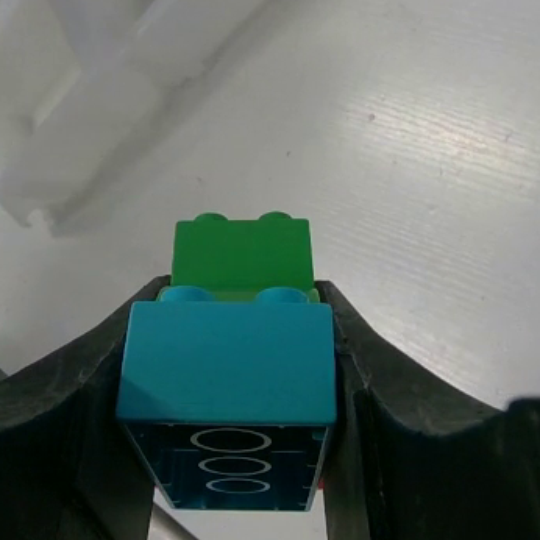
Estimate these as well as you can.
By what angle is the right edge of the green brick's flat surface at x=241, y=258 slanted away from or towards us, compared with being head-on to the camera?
Towards us by 3 degrees
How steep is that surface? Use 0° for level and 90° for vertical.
44 degrees
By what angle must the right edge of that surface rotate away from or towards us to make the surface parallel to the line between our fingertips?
0 degrees
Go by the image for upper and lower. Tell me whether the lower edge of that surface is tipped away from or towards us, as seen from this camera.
Towards us
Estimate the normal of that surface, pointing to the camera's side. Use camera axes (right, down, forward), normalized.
[-0.01, -0.54, -0.84]
